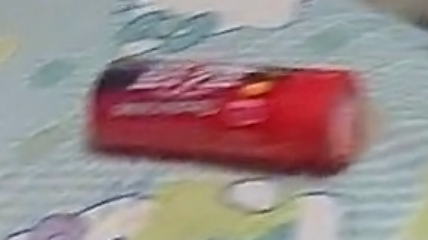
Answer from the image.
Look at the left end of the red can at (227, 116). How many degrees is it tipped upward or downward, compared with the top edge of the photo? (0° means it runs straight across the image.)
4 degrees up
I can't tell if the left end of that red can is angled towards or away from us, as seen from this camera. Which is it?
away
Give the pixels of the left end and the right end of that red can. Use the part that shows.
(89, 108) and (367, 127)
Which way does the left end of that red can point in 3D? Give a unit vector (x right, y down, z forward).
x=-0.92, y=-0.08, z=0.38
